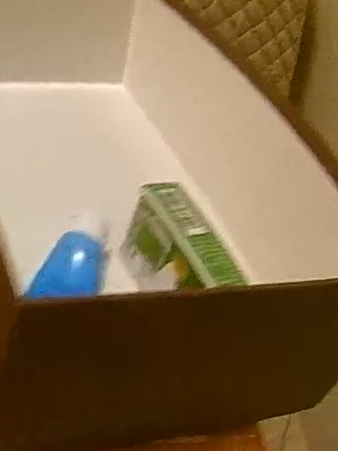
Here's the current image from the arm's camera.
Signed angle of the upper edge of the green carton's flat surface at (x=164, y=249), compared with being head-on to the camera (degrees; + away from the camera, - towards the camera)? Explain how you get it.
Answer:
Normal (right, down, forward): x=-0.75, y=0.07, z=-0.66
Result: -7
